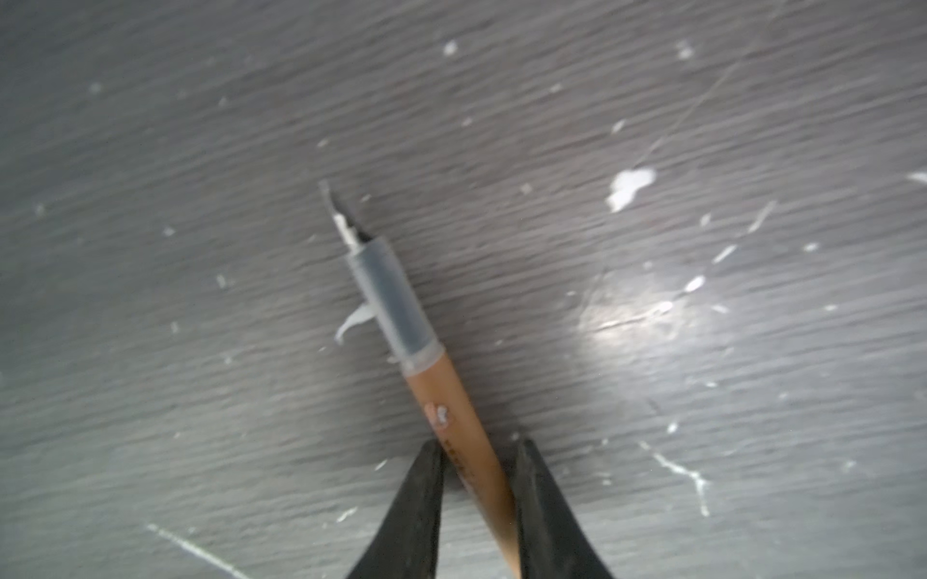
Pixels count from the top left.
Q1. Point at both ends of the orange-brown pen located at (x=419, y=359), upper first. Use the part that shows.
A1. (x=325, y=181) and (x=530, y=565)

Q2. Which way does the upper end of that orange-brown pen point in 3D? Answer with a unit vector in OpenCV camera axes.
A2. [-0.47, -0.87, -0.13]

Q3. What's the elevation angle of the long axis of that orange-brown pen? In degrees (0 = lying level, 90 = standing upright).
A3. 5°

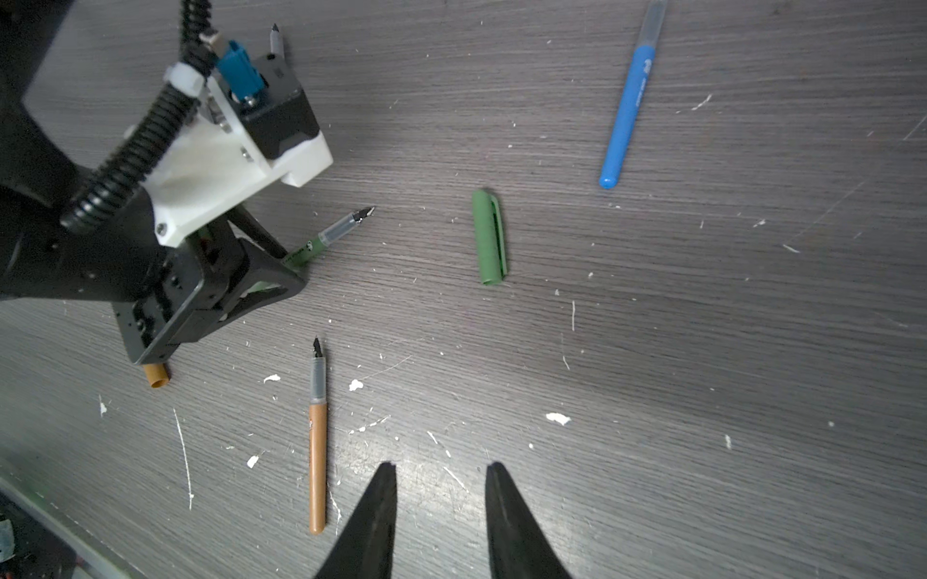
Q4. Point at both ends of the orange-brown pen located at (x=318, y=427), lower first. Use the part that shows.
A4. (x=318, y=534) and (x=318, y=337)

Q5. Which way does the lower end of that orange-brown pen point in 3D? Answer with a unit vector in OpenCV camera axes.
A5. [0.07, 0.99, -0.15]

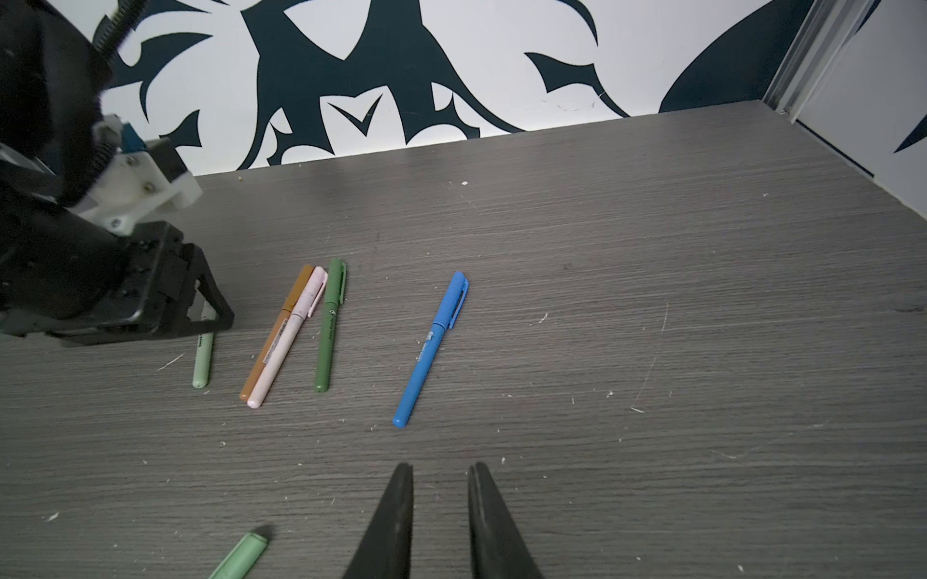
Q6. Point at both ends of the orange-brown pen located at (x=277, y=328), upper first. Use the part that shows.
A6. (x=309, y=264) and (x=241, y=400)

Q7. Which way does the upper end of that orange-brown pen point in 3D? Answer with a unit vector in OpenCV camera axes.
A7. [0.11, -0.78, 0.62]

